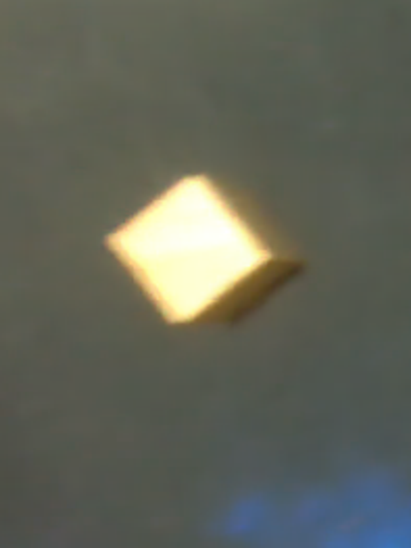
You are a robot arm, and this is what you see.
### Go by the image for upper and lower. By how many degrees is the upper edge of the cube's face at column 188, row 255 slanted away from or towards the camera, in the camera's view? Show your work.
Normal (right, down, forward): [-0.40, 0.03, -0.92]
Result: 1° towards

